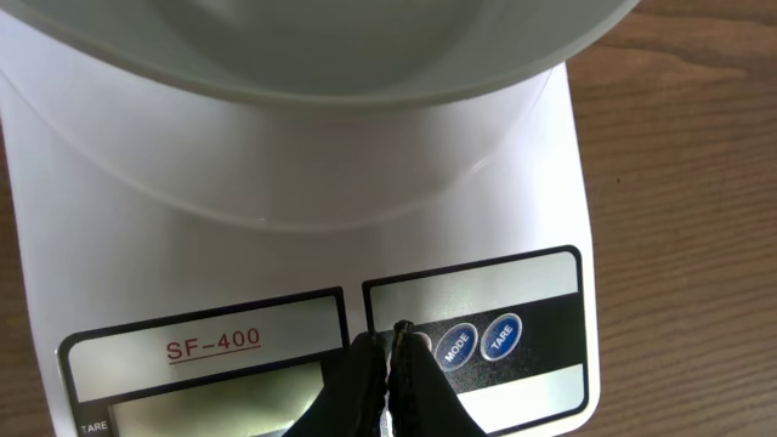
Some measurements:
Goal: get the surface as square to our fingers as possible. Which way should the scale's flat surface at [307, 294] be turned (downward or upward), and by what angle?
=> turn it downward by 22 deg
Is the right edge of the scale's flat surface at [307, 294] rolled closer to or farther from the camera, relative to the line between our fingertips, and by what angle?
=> farther from the camera by 12 deg
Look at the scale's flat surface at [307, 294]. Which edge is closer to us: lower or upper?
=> the upper edge
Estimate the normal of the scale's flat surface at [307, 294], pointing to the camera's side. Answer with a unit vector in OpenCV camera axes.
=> (0.21, 0.07, -0.98)
